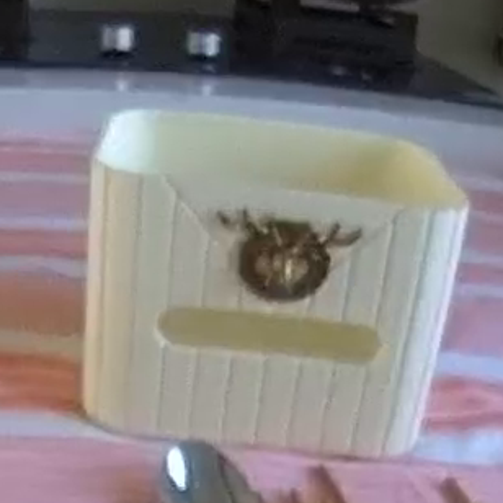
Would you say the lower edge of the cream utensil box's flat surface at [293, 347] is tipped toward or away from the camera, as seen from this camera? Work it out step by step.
Normal (right, down, forward): (0.04, 0.36, -0.93)
Result: Away from the camera.

